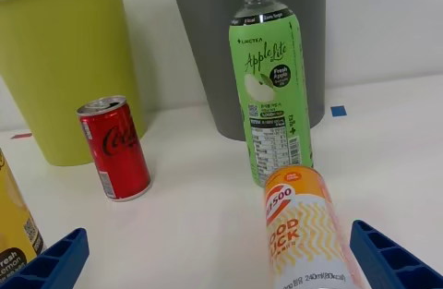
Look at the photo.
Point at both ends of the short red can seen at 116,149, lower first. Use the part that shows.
132,198 and 100,98
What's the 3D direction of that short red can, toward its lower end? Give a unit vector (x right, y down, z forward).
[0.17, 0.89, 0.43]
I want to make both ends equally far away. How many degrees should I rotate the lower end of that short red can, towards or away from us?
Turn it 22° towards us
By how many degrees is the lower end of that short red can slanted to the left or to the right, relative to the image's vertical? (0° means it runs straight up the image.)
18° to the right
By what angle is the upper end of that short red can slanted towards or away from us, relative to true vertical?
1° towards us
